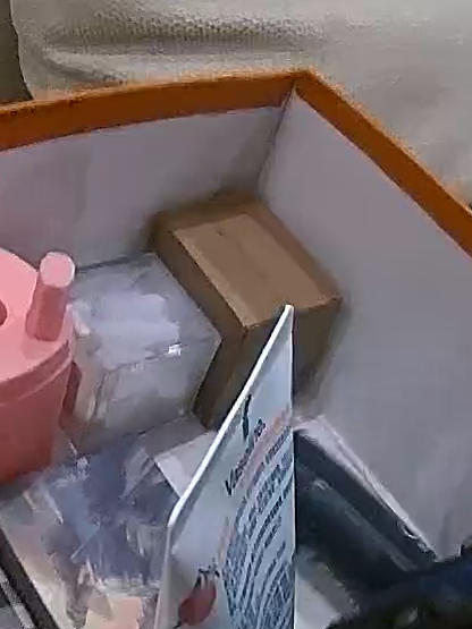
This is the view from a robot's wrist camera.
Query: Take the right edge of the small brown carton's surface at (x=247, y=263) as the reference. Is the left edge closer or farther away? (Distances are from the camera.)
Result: closer
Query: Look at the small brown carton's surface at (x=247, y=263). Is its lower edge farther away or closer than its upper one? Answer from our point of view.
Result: closer
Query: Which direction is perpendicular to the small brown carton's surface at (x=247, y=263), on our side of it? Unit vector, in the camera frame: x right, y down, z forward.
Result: [0.26, -0.65, -0.71]
